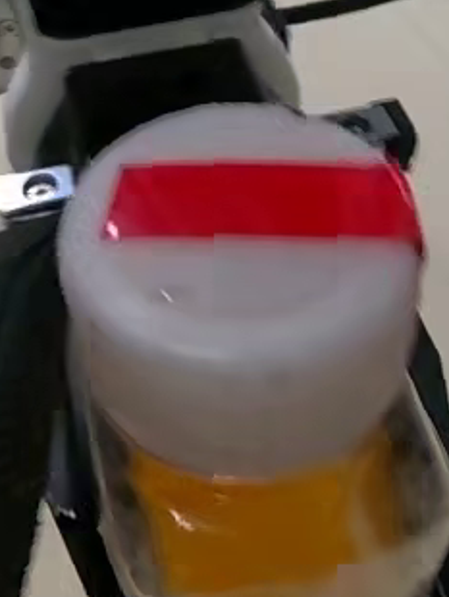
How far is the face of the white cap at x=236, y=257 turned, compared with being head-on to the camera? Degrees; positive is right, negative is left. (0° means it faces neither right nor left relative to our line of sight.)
1
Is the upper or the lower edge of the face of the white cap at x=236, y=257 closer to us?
Lower.
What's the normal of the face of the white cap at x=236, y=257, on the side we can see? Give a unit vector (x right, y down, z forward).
[0.00, -0.47, -0.88]
